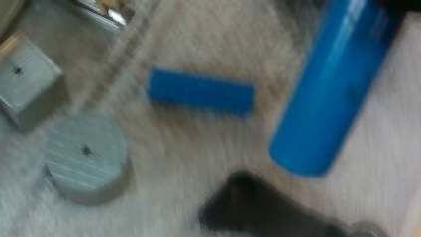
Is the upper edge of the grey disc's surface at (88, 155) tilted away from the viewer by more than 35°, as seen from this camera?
nope
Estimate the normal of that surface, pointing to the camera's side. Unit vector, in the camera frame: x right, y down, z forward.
[0.04, -0.42, -0.90]
